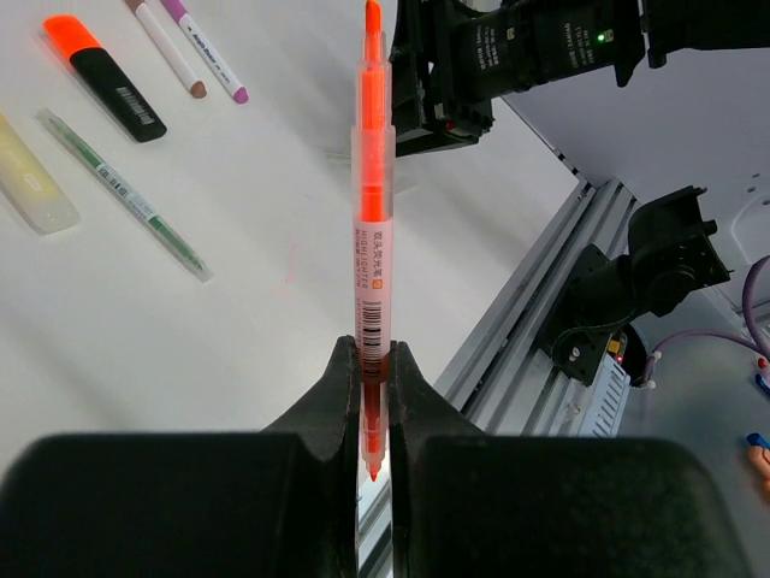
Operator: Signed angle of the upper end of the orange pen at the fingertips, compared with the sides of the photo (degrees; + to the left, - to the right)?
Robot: 0
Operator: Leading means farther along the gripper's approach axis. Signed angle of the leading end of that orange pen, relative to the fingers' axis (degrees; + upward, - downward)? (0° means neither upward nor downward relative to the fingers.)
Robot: 64
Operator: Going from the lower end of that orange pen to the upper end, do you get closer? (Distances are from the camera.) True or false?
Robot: True.
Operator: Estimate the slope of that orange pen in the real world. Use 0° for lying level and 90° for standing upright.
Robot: 46°.
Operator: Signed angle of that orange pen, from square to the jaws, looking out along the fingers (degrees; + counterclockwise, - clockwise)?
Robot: 0
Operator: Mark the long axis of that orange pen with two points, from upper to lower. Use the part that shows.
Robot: (374, 0) and (373, 479)
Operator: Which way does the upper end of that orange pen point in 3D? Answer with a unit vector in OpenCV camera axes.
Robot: (0.01, -0.92, -0.39)
